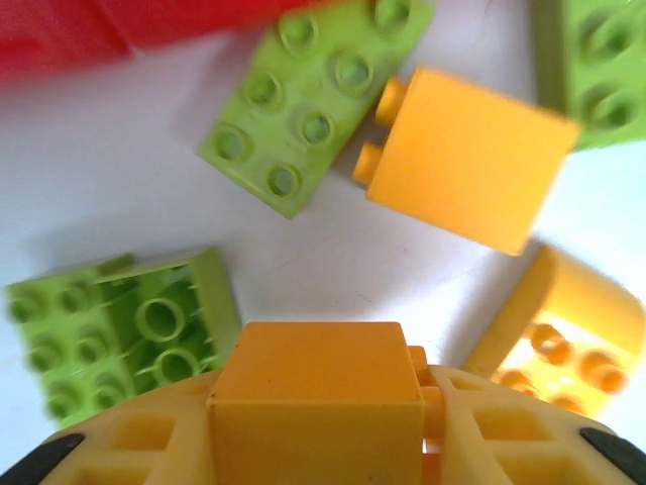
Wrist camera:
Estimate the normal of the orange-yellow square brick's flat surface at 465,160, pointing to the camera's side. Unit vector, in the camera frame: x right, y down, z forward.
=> [-0.08, 0.20, -0.98]
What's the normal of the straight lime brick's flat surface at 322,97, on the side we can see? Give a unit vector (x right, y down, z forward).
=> [-0.08, 0.22, -0.97]
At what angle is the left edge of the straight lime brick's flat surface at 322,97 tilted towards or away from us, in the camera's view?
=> 5° away
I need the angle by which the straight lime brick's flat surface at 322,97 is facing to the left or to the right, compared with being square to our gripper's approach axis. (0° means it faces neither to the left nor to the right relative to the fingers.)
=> 4° left
